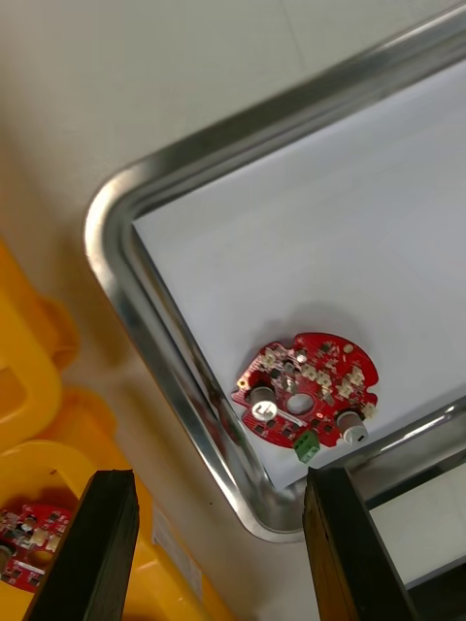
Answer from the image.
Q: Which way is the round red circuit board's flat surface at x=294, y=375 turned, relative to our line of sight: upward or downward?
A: Downward
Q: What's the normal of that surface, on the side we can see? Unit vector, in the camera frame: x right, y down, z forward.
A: (0.04, 0.42, -0.91)
